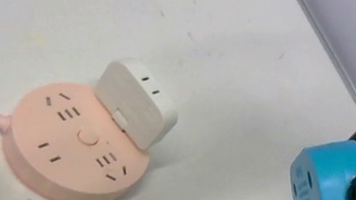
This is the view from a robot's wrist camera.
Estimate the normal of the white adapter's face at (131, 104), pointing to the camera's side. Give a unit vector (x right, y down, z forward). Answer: [-0.69, 0.30, -0.66]
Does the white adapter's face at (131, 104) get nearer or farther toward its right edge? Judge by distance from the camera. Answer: Nearer
